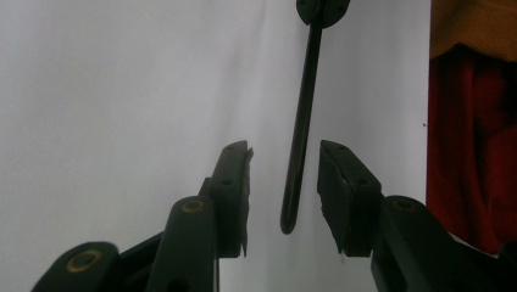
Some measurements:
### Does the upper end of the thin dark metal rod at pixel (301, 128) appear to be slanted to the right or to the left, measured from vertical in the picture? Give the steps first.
Ends: upper (318, 16); lower (285, 233)
Result: Right

